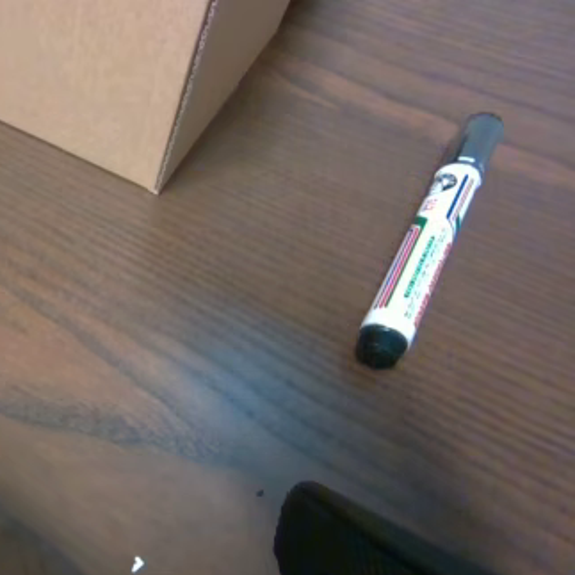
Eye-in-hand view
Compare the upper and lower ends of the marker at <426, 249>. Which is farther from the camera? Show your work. Ends: lower <371, 367>; upper <489, 114>
Axis, upper to lower (right, down, forward): (-0.35, 0.66, -0.66)
Result: upper
